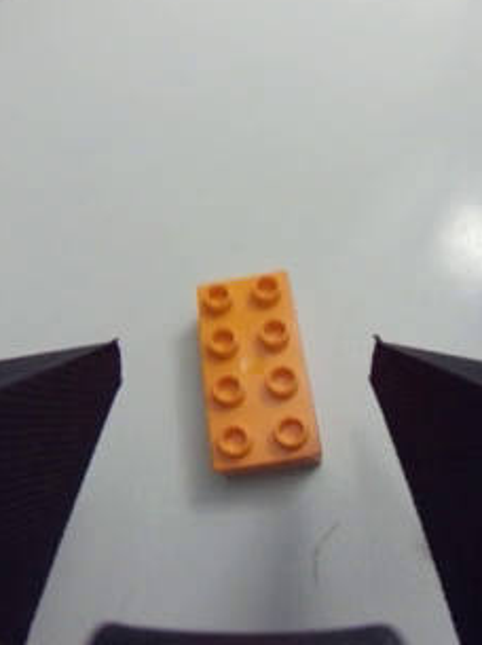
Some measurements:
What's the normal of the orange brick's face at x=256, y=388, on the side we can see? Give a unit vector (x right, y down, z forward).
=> x=-0.08, y=-0.45, z=-0.89
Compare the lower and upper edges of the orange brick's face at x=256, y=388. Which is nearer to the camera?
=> The lower edge
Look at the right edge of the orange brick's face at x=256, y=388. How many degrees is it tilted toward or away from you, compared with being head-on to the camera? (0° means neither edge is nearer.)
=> 3 degrees toward me
